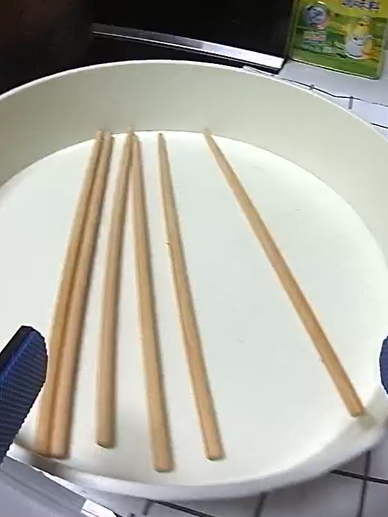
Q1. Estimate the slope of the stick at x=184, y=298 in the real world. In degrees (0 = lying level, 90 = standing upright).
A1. 0 deg

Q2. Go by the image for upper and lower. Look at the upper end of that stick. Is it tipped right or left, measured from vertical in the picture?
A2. left

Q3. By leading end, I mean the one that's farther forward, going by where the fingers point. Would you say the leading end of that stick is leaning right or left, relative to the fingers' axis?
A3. left

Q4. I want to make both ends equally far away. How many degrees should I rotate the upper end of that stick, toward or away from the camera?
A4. turn it 43 deg toward the camera

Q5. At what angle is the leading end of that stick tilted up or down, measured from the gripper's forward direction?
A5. 27 deg up

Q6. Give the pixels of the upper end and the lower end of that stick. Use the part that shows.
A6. x=158, y=134 and x=214, y=460

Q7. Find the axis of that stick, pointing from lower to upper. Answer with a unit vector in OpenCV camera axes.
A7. [-0.15, -0.74, 0.65]

